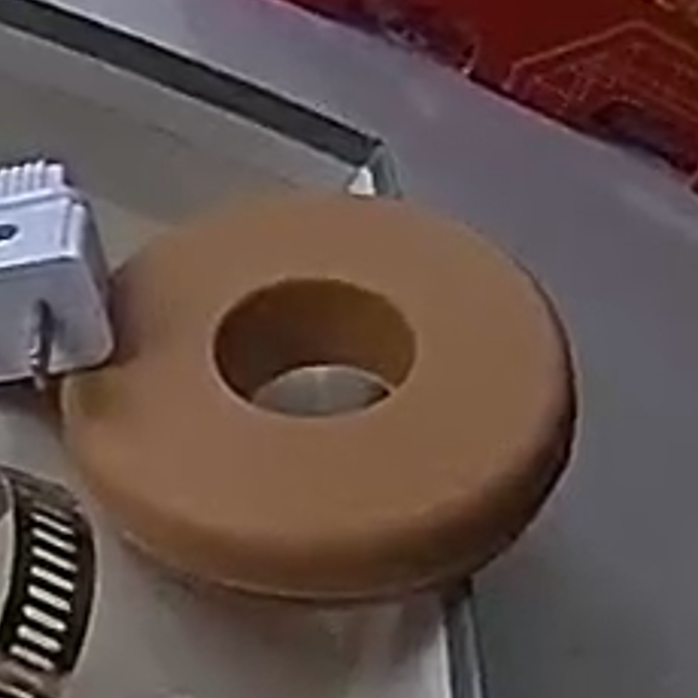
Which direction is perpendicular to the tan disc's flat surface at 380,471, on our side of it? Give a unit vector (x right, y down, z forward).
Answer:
x=-0.04, y=-0.77, z=-0.64
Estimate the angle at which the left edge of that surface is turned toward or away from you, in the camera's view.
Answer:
1 degree away from me
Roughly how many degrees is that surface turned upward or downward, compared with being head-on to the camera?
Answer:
47 degrees upward
